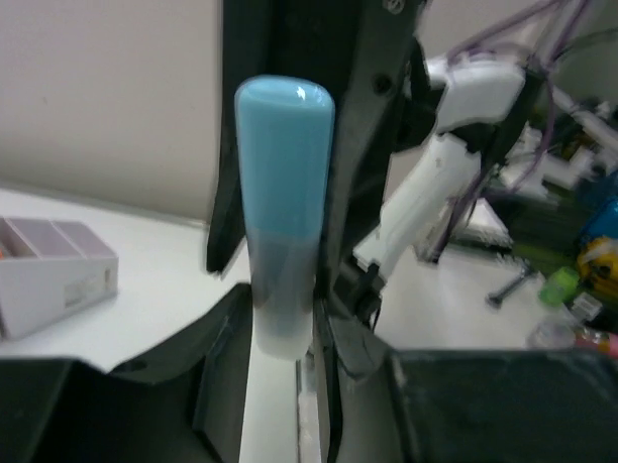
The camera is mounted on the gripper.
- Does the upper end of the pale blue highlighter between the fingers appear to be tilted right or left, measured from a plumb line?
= Left.
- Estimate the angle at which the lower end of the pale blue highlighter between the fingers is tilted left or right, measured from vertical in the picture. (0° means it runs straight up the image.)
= Left by 1 degree.
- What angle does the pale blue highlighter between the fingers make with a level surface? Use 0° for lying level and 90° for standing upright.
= 76 degrees.
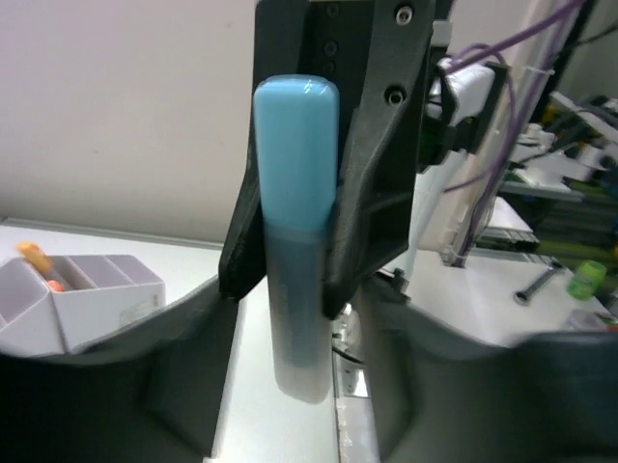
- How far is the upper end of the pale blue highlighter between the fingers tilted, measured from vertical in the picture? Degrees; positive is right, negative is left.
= 0
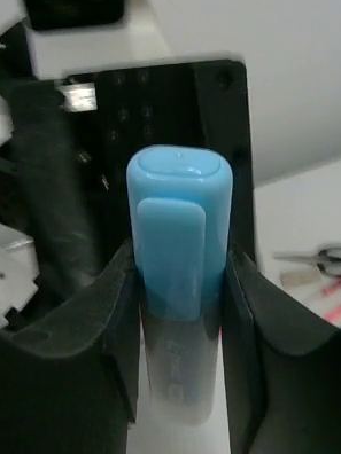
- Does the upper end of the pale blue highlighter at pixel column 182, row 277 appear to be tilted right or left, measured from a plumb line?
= Right.
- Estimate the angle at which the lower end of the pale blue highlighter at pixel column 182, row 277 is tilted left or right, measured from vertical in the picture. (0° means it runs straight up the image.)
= Left by 1 degree.
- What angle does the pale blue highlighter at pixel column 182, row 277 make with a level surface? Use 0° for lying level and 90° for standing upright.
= 79 degrees.
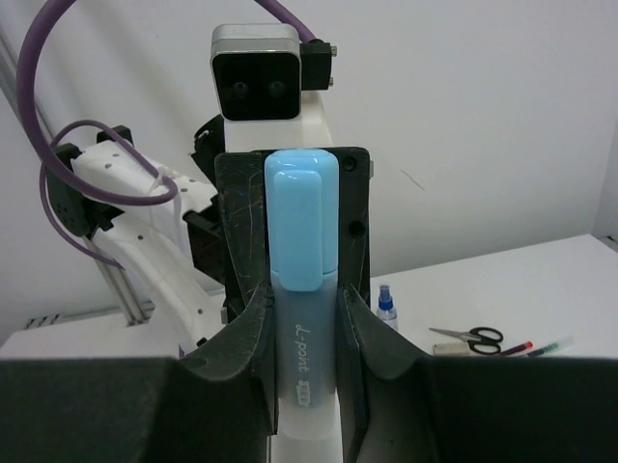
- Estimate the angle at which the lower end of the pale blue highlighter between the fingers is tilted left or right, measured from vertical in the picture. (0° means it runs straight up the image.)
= Right by 3 degrees.
